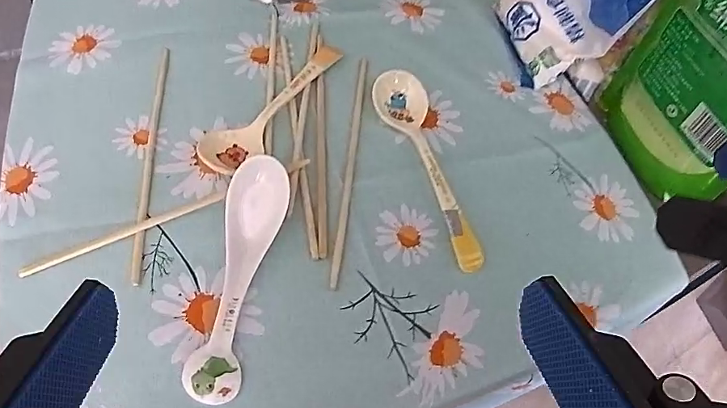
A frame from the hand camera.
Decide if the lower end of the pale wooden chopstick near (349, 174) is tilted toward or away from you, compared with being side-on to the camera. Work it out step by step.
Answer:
Ends: lower (333, 289); upper (363, 58)
Axis, upper to lower (right, down, forward): [-0.09, 0.83, -0.55]
Result: toward me
